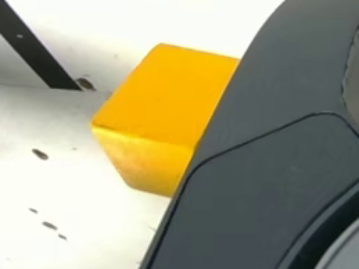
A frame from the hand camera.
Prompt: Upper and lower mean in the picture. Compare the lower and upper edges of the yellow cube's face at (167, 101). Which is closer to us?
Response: the lower edge

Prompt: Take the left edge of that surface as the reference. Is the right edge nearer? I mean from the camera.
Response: yes

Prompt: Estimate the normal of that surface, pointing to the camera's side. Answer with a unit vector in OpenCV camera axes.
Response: (-0.26, -0.57, -0.78)

